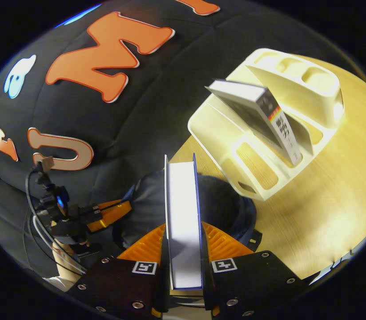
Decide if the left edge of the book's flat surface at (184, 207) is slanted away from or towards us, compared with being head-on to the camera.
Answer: Away
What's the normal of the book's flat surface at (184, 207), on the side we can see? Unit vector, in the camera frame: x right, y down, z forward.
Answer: (-0.15, -0.41, -0.90)
